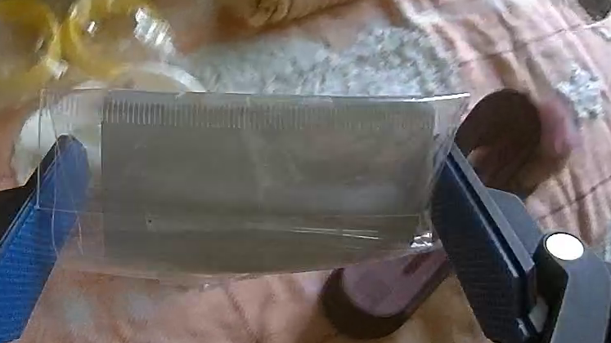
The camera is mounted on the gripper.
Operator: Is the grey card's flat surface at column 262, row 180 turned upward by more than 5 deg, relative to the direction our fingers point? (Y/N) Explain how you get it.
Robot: Normal (right, down, forward): [0.23, 0.21, -0.95]
Fingers: [-0.11, -0.55, 0.83]
Result: Y
